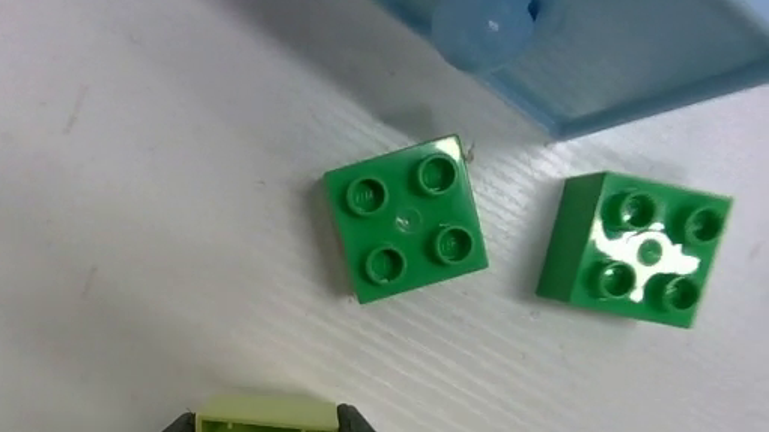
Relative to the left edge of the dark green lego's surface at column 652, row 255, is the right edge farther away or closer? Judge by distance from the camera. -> Farther away.
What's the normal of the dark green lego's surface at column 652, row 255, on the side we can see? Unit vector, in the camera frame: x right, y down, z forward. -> [0.10, -0.04, -0.99]
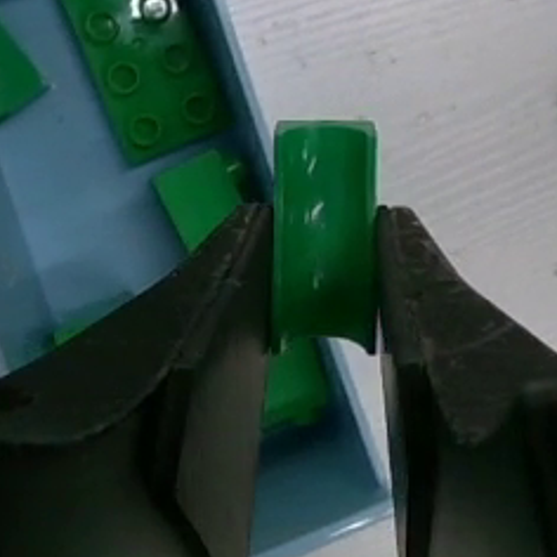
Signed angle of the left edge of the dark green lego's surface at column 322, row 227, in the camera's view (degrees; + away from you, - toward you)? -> -2
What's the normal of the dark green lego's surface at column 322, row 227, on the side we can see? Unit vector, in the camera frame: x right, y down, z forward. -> [0.00, 0.08, -1.00]
